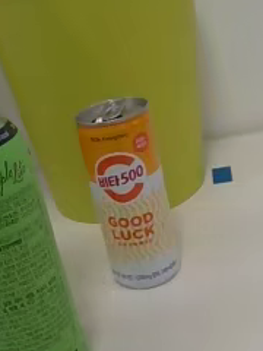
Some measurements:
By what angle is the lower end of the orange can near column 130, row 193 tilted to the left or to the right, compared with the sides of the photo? right by 13 deg
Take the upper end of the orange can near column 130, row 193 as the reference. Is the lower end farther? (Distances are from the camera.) yes
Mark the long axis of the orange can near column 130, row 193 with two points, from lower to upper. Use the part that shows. column 152, row 286 and column 109, row 100
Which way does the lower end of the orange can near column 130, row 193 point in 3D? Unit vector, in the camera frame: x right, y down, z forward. (0.20, 0.90, 0.39)
